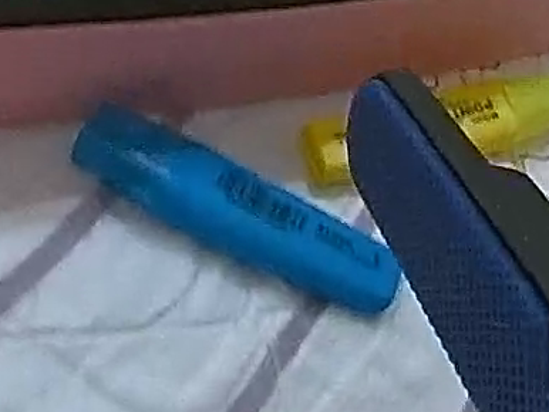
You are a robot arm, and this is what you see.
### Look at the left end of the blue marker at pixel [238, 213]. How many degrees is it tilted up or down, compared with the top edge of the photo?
Up by 29 deg

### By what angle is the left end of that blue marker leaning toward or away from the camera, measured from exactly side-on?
Toward by 6 deg

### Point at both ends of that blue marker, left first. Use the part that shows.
[83, 123] and [395, 297]

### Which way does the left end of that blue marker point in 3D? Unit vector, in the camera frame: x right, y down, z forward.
[-0.86, -0.50, -0.13]

